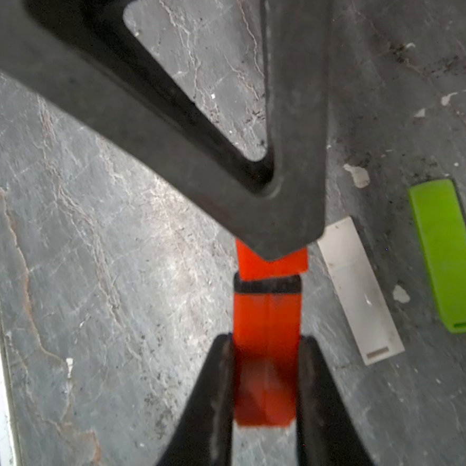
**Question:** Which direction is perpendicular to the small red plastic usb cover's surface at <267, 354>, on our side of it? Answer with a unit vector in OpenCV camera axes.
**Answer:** (-0.09, 0.29, -0.95)

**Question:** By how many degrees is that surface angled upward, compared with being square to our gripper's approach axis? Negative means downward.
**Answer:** 22

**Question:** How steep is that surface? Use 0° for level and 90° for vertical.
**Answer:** 13°.

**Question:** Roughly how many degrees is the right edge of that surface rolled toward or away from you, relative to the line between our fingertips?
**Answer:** Away by 1°.

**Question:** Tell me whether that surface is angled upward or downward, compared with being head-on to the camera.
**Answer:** Down.

